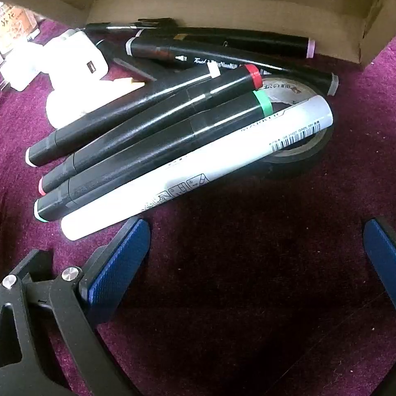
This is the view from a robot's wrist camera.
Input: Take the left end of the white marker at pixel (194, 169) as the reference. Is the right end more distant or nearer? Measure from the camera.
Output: nearer
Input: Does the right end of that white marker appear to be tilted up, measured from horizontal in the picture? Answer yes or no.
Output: yes
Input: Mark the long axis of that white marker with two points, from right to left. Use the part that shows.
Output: (329, 106) and (63, 232)
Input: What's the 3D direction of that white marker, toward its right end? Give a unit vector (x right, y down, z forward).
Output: (0.88, -0.40, -0.27)
